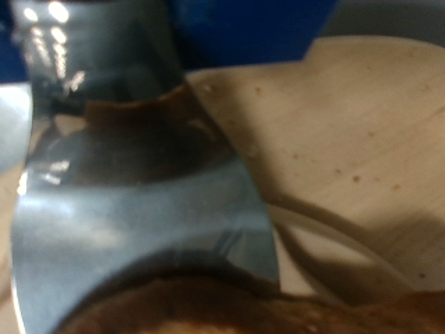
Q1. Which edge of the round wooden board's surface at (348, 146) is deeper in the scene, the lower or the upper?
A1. The lower edge

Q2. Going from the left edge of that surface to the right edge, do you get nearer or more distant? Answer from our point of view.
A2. More distant

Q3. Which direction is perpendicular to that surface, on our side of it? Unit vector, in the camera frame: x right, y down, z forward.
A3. x=0.16, y=0.23, z=-0.96

